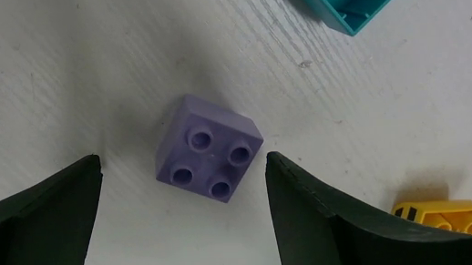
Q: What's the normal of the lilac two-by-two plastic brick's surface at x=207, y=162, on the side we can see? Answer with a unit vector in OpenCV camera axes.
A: [0.22, 0.43, -0.88]
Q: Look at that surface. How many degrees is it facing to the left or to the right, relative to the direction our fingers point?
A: right by 8°
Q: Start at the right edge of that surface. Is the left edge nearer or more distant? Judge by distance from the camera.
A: nearer
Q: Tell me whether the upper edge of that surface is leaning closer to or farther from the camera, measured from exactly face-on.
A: closer
